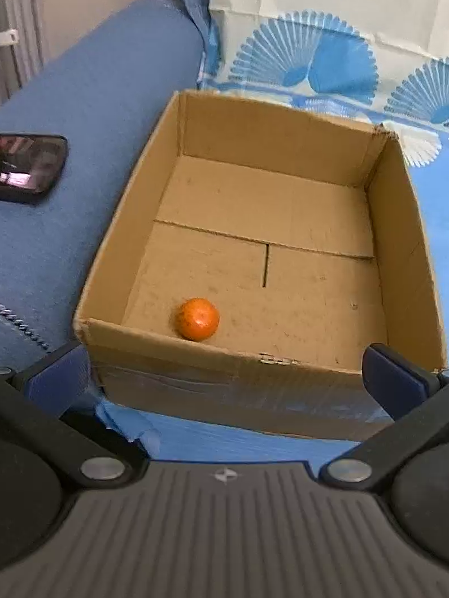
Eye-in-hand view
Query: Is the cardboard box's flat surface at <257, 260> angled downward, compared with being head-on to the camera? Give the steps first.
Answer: Normal (right, down, forward): x=0.10, y=-0.53, z=-0.84
Result: no
